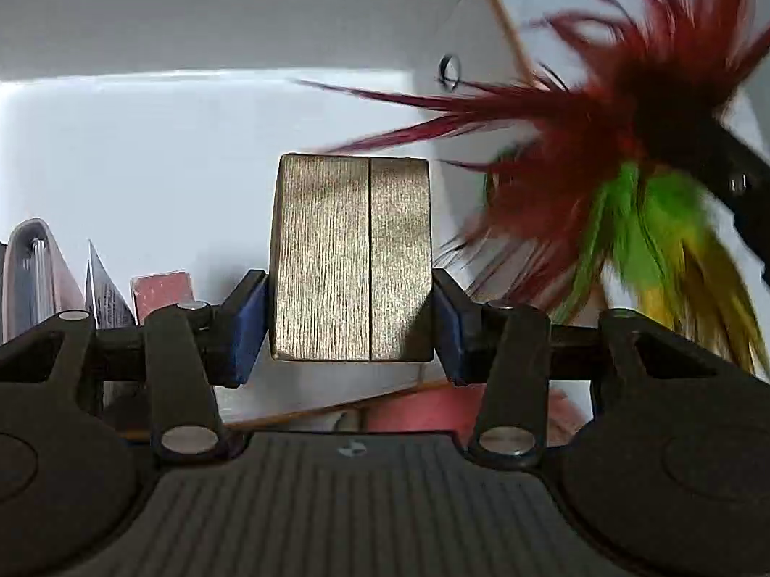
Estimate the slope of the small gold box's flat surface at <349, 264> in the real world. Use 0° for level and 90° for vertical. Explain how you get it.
Normal (right, down, forward): (0.14, -0.07, -0.99)
Up: (0.37, -0.24, -0.90)
Result: 18 degrees.
